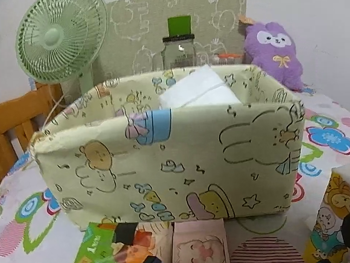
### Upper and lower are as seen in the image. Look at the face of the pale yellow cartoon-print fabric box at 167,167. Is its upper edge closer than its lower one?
Yes

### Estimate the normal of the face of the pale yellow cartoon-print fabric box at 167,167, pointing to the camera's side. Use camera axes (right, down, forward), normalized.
(-0.08, 0.45, -0.89)

